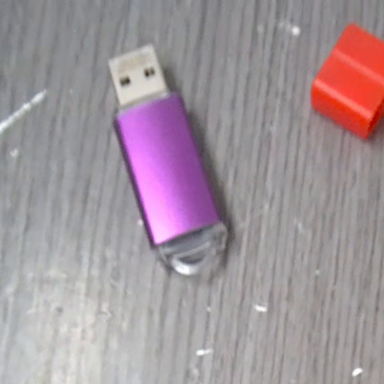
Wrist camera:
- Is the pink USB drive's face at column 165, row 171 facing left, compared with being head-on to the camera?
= Yes
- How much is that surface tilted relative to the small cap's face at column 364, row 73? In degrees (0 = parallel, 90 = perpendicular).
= 5°
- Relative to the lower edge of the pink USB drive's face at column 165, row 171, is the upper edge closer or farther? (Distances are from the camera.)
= Farther
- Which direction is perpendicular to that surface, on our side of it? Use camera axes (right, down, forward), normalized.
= x=-0.17, y=-0.52, z=-0.84
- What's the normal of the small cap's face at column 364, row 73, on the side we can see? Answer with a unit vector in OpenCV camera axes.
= x=-0.24, y=-0.47, z=-0.85
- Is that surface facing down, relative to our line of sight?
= No
